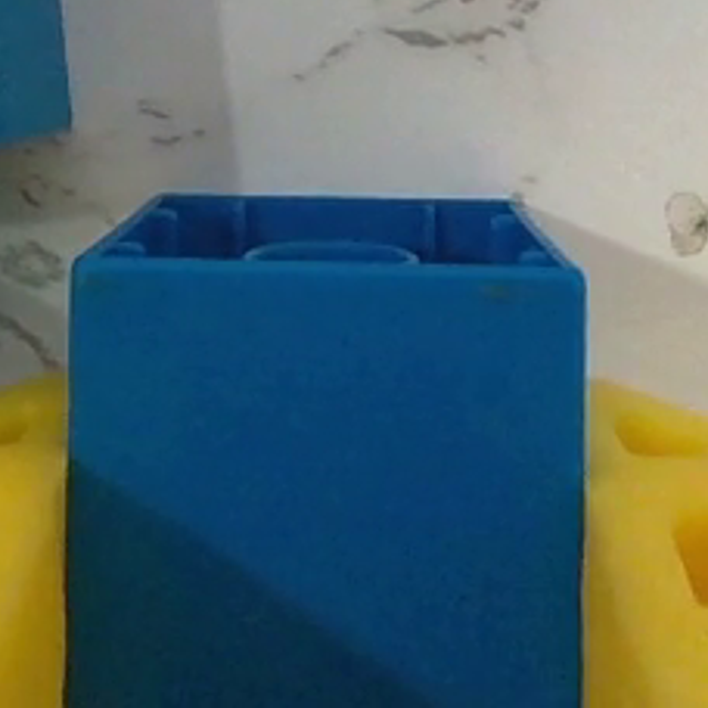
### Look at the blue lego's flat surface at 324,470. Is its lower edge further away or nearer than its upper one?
further away

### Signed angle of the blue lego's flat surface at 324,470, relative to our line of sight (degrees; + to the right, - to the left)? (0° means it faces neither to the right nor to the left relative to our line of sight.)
-1

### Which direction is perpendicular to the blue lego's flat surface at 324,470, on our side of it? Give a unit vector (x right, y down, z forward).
[0.00, 0.28, -0.96]

